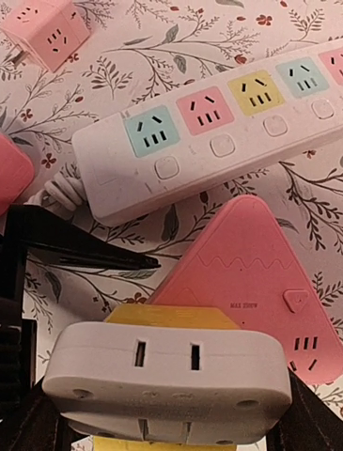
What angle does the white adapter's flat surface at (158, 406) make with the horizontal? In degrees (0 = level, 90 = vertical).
43 deg

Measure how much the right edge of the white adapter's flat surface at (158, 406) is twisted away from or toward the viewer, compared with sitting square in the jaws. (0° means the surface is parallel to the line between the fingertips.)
4 deg toward

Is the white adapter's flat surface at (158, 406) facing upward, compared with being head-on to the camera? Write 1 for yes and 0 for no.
0

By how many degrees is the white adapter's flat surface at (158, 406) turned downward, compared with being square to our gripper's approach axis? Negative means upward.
8

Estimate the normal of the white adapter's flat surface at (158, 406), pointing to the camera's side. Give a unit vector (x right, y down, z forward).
[-0.05, 0.55, -0.84]

